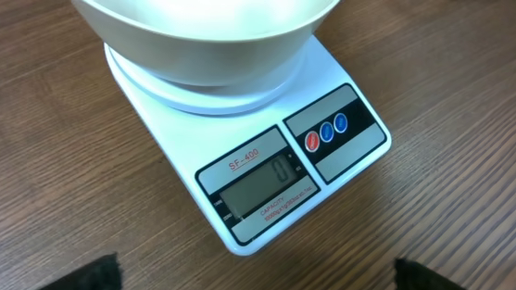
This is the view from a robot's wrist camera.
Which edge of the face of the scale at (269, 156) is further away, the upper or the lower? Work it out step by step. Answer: Normal (right, down, forward): [0.22, -0.32, -0.92]
Result: upper
